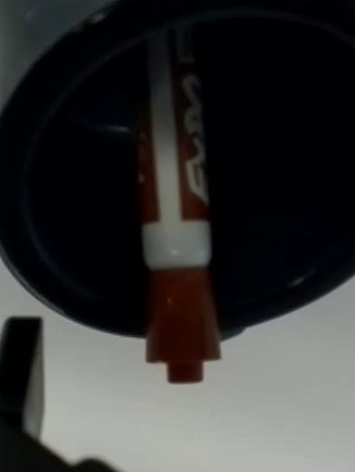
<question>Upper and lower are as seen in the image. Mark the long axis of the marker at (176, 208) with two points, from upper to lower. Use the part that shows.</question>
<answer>(167, 28) and (186, 382)</answer>
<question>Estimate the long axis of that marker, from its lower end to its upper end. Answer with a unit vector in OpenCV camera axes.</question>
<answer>(-0.05, -0.99, 0.15)</answer>
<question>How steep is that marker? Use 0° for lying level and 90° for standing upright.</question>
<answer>51°</answer>
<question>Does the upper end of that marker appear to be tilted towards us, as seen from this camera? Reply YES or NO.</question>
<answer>NO</answer>
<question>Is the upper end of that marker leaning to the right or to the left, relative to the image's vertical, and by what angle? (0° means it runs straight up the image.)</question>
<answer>3° left</answer>
